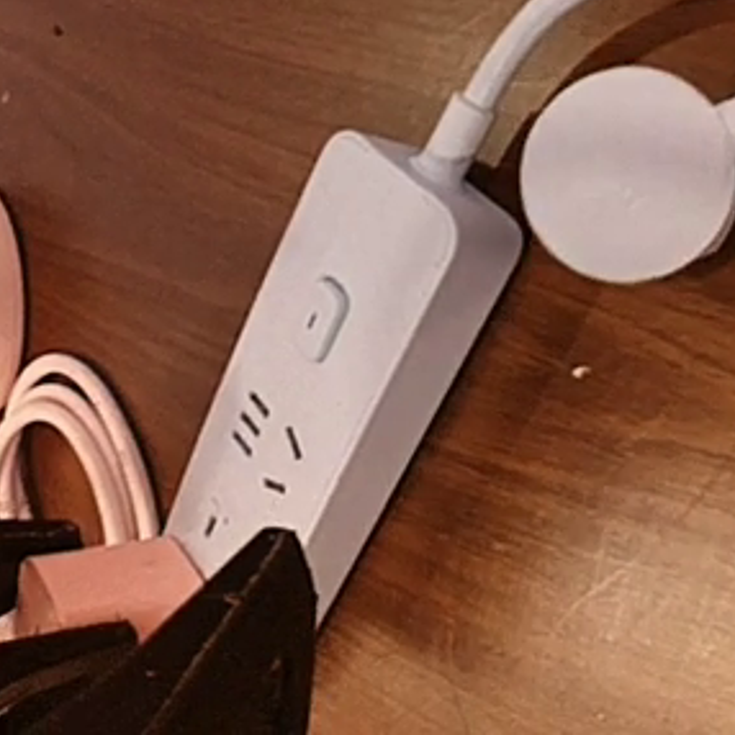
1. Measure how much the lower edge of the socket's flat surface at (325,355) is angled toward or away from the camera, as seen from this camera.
7 deg away from the camera
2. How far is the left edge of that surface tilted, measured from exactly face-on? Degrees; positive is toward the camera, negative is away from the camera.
-46
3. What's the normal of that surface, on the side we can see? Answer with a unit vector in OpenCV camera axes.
[-0.68, 0.10, -0.73]
